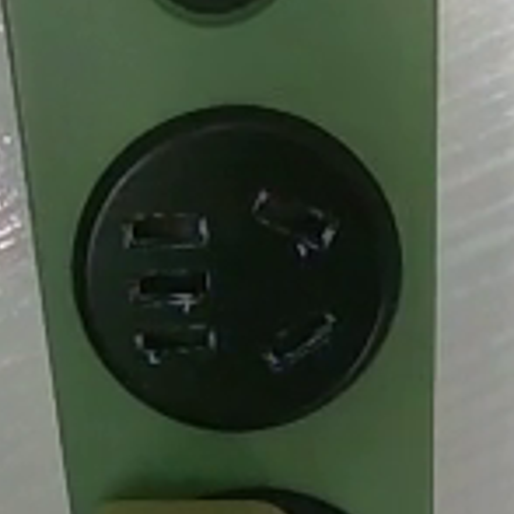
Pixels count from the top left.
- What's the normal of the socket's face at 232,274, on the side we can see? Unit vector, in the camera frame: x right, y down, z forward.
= x=0.01, y=0.26, z=-0.97
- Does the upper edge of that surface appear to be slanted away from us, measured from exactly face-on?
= no
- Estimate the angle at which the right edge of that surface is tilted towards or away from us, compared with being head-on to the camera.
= 0 degrees
